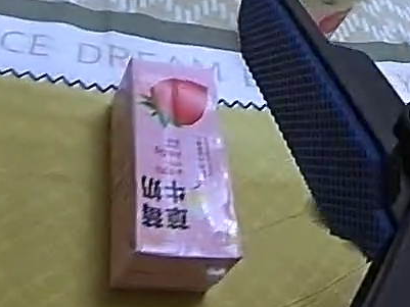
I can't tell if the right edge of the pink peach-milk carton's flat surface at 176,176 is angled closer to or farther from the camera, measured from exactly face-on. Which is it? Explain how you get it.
Normal (right, down, forward): (0.38, -0.58, -0.72)
Result: farther
